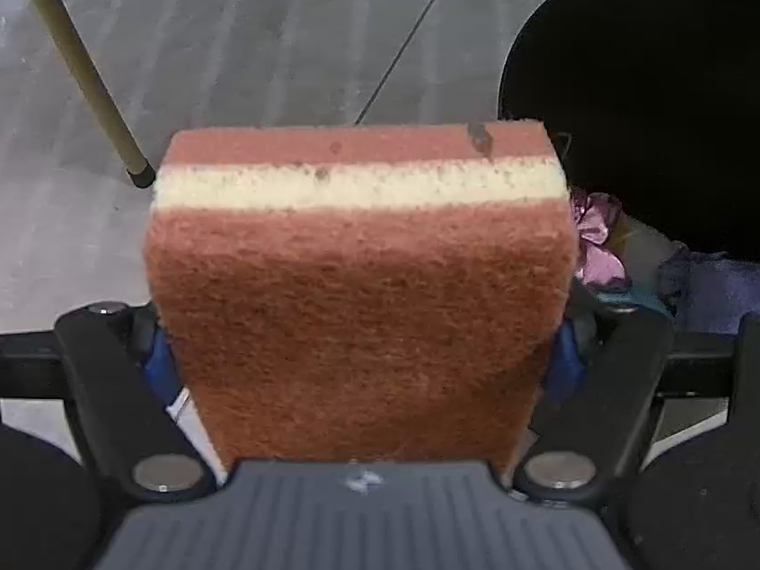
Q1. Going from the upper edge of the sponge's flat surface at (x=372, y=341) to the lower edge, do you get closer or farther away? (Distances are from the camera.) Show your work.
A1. Normal (right, down, forward): (0.04, 0.69, -0.72)
Result: Farther away.

